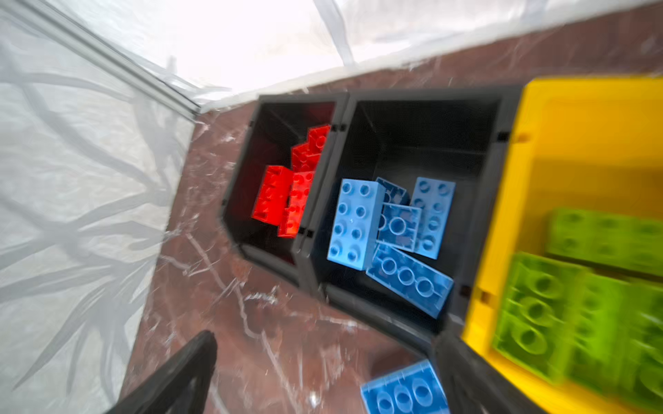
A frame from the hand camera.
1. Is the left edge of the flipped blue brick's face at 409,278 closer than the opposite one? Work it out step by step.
Normal (right, down, forward): [-0.50, -0.18, -0.85]
Result: No
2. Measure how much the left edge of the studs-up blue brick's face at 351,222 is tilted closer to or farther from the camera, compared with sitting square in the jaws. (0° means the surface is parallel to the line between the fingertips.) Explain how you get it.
Normal (right, down, forward): [-0.45, -0.18, -0.88]
Line between the fingertips: [1.00, 0.01, 0.03]
Result: Farther by 28 degrees
